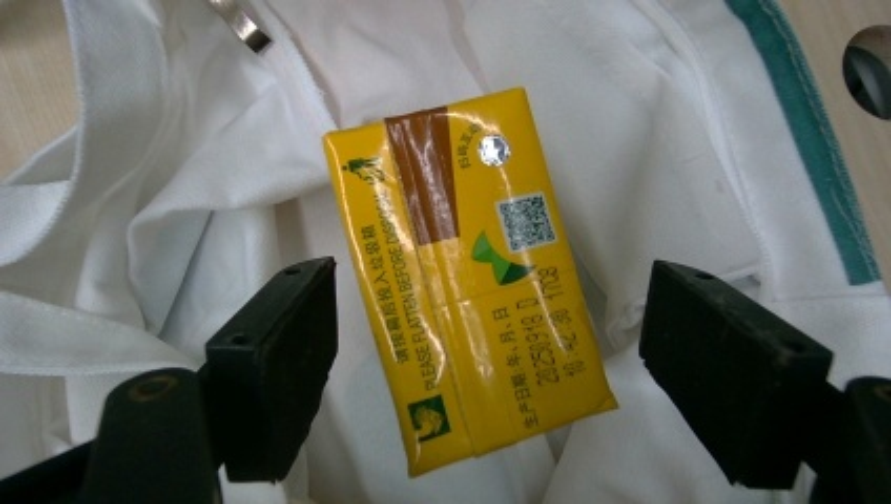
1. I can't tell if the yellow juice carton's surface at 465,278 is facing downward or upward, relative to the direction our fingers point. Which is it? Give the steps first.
Normal (right, down, forward): (0.12, -0.10, -0.99)
Fingers: (-0.01, -0.29, 0.96)
Result: Upward
